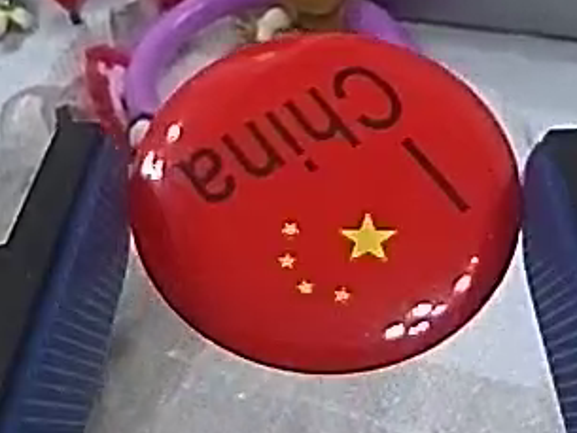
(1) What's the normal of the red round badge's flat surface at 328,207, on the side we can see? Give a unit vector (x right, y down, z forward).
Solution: (-0.01, -0.39, -0.92)
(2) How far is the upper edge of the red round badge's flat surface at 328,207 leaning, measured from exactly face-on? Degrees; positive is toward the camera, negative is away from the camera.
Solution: -23
